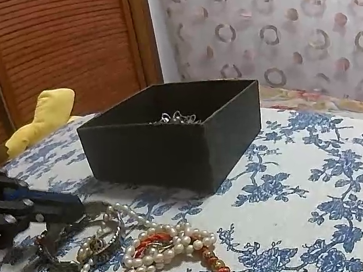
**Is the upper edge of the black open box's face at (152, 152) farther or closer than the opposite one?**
closer

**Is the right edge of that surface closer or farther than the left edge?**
closer

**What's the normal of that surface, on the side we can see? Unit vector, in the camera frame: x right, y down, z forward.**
x=-0.47, y=0.44, z=-0.76

